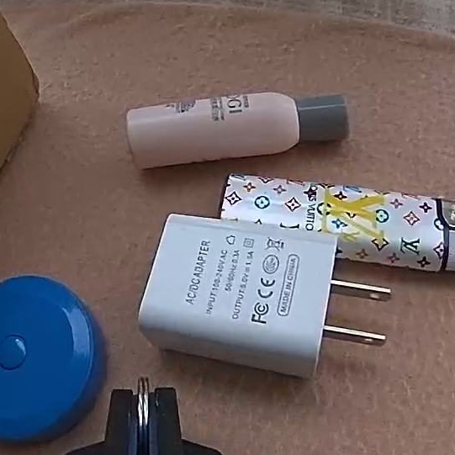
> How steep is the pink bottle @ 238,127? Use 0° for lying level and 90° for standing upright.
3°
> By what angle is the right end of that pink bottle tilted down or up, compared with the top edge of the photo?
8° up
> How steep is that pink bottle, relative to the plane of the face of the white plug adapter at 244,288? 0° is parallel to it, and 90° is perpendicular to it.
4°
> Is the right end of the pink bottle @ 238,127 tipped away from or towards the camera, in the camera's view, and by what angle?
5° away from the camera
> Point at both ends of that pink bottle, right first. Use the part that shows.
348,114 and 128,144
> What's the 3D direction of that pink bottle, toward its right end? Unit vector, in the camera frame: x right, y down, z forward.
(0.99, -0.14, 0.03)
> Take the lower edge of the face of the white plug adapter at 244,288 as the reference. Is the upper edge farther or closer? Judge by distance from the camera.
farther
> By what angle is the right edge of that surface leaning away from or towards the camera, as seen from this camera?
6° towards the camera
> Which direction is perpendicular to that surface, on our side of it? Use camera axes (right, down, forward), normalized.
(-0.12, -0.49, -0.87)
